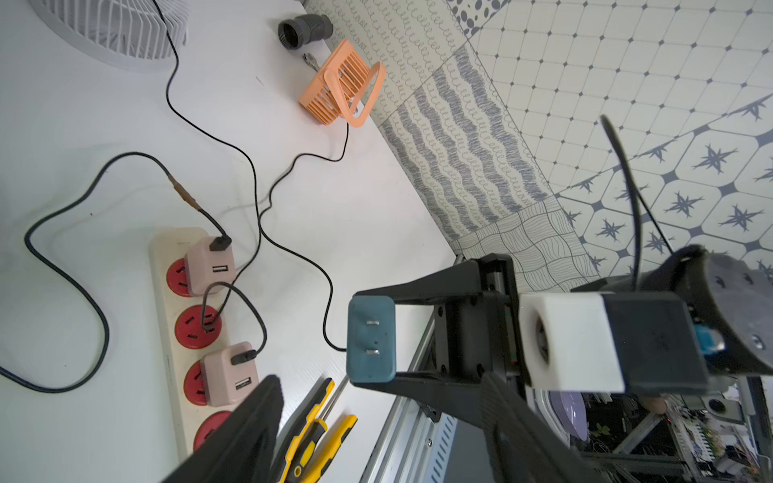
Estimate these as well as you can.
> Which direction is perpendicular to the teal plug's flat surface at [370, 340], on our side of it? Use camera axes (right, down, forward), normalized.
(0.07, -0.15, -0.99)
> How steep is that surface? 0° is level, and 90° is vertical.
45 deg
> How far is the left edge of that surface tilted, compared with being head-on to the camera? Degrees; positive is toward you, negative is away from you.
1
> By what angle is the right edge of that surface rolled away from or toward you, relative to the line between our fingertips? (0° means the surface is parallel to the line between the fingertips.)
away from me by 3 deg
